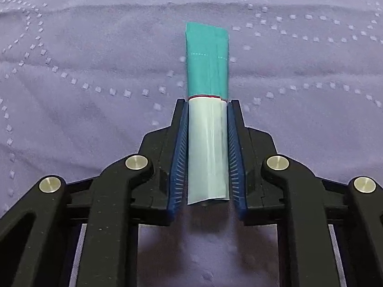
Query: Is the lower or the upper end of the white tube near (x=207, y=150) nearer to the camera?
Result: The lower end.
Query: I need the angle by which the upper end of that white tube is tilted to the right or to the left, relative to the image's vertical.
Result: 0°.
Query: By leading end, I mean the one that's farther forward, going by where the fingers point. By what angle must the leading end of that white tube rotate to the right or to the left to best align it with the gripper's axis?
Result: Turn it 1° to the right.
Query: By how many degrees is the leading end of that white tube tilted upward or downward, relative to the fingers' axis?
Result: 35° upward.
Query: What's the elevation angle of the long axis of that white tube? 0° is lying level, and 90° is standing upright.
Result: 0°.
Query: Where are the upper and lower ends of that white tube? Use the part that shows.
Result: (x=207, y=96) and (x=208, y=204)
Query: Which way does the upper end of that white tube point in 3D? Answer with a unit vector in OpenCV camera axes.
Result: [0.02, -0.95, 0.33]
